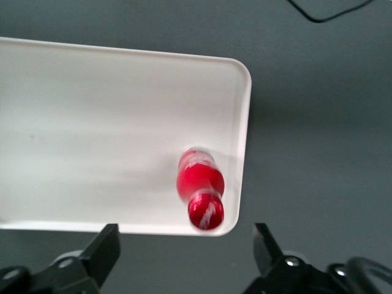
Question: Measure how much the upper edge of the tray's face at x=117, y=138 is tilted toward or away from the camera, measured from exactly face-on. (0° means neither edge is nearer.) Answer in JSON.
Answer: {"direction": "toward", "degrees": 6}

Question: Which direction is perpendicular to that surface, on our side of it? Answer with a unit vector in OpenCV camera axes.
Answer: x=0.08, y=0.13, z=-0.99

